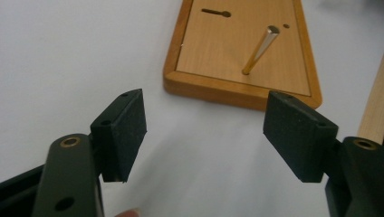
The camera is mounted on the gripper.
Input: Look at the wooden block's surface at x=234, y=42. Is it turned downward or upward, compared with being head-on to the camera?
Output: Up.
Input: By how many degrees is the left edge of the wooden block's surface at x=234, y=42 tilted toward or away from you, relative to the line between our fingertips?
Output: 6 deg toward.
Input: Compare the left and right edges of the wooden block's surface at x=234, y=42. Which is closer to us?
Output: Left.
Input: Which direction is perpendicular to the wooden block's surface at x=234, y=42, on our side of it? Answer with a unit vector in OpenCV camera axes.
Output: (0.10, -0.47, -0.88)
